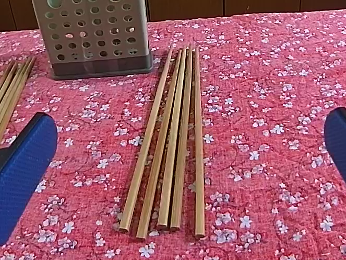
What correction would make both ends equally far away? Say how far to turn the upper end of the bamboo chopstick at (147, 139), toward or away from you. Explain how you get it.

Ends: upper (171, 47); lower (123, 231)
Axis, lower to upper (right, down, forward): x=0.13, y=-0.71, z=0.70
Result: turn it toward me by 46 degrees

